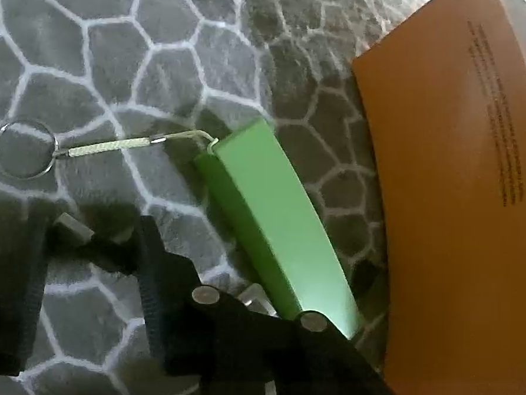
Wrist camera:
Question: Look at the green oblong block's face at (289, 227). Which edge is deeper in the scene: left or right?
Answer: The right edge

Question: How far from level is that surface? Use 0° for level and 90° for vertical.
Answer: 2°

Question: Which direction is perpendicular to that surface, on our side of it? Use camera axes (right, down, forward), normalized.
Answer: [0.46, -0.07, -0.89]

